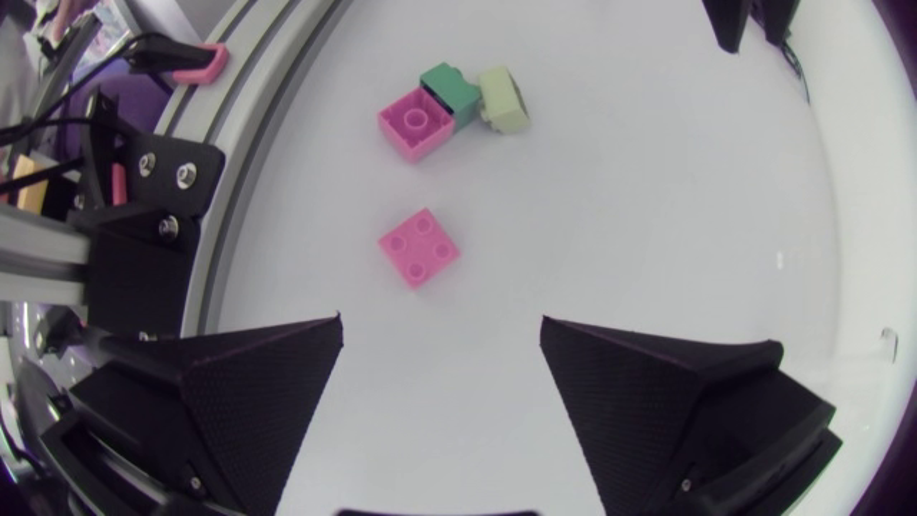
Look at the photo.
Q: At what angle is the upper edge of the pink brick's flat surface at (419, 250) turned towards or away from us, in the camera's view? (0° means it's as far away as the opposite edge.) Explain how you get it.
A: Normal (right, down, forward): [0.15, -0.10, -0.98]
Result: away from us by 7°
